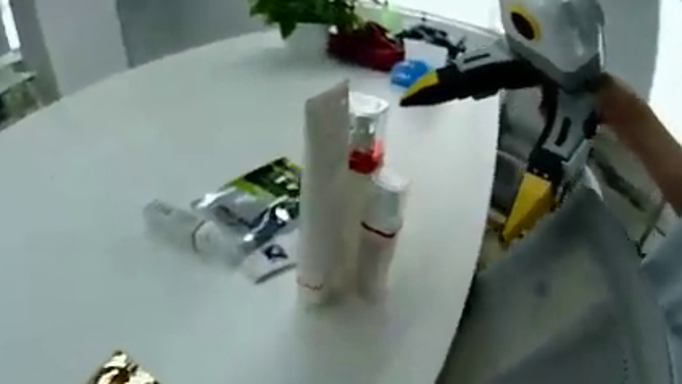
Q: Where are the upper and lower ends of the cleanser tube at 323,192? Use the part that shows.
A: 326,80 and 313,305
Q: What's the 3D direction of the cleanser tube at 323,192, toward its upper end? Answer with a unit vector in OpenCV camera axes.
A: x=0.09, y=-0.84, z=-0.54
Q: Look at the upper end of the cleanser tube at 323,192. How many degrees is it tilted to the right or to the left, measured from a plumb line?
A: To the left by 1 deg.
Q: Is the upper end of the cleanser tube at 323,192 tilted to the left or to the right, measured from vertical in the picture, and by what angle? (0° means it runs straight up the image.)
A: To the right by 3 deg.
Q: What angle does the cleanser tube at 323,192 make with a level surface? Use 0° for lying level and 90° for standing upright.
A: 88 deg.
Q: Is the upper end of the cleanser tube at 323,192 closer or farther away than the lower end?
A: Closer.
